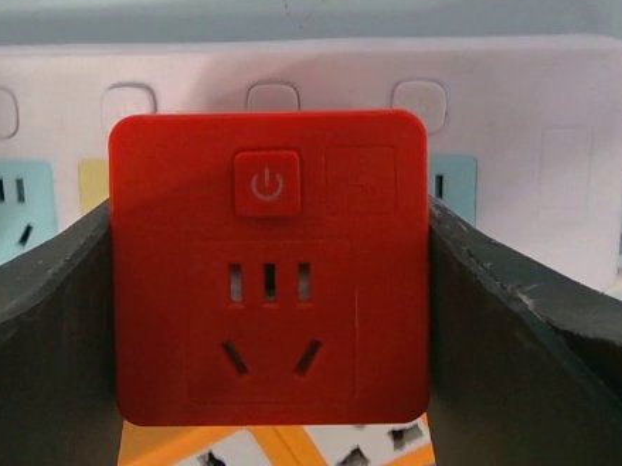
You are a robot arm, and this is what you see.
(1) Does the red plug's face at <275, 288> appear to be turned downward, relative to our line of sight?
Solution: Yes.
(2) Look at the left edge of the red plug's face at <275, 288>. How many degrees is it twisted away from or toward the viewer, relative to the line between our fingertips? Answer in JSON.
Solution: {"direction": "away", "degrees": 1}
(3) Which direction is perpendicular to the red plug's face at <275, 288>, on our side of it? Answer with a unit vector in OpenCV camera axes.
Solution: (0.04, 0.20, -0.98)
